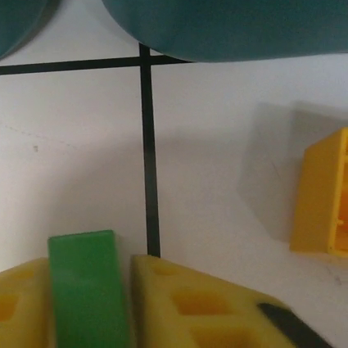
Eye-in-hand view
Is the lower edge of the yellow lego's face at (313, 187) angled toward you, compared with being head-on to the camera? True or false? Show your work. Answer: Normal (right, down, forward): x=-0.98, y=-0.21, z=-0.05
Result: True.
